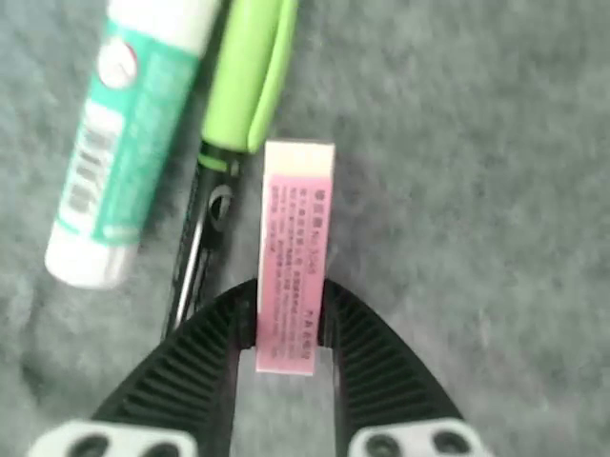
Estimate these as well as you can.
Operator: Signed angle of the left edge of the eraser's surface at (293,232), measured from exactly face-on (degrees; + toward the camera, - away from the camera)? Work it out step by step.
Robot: Normal (right, down, forward): (-0.06, 0.34, -0.94)
Result: -5
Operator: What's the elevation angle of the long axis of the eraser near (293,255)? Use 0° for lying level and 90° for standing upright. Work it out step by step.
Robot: Ends: upper (304,141); lower (282,373)
Axis, lower to upper (right, down, forward): (0.09, -0.94, -0.34)
Up: (-0.03, 0.27, -0.96)
Result: 4 degrees
